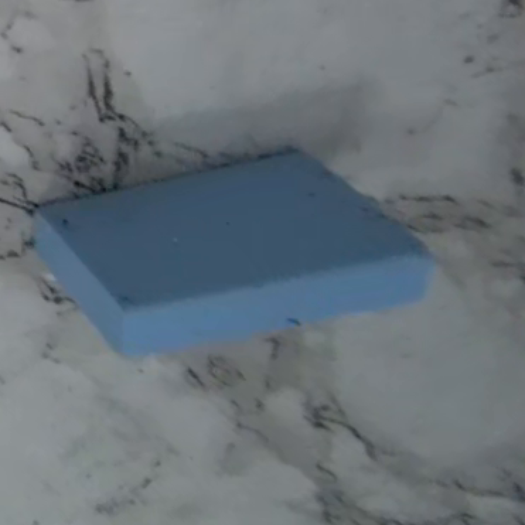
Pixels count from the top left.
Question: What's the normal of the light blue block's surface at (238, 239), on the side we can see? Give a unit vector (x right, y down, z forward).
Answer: x=0.17, y=-0.67, z=-0.72

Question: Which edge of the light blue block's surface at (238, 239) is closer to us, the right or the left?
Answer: The left edge

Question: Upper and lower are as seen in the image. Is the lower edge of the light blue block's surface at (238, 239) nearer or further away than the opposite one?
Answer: Nearer

